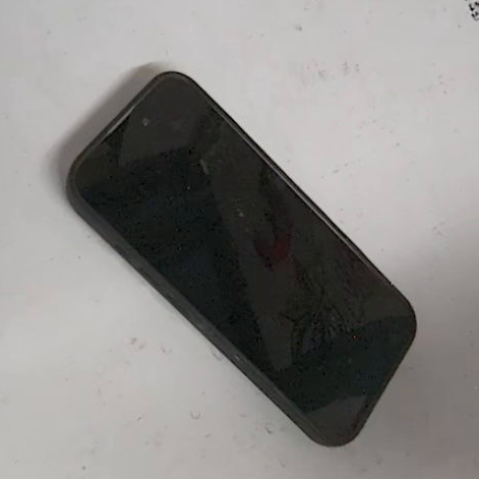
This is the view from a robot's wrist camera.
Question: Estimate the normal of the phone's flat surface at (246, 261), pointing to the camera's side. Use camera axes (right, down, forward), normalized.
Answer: (0.40, -0.32, -0.86)

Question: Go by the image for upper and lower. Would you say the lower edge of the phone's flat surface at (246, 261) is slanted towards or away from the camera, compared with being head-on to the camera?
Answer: Towards

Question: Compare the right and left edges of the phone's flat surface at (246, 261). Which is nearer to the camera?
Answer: Left

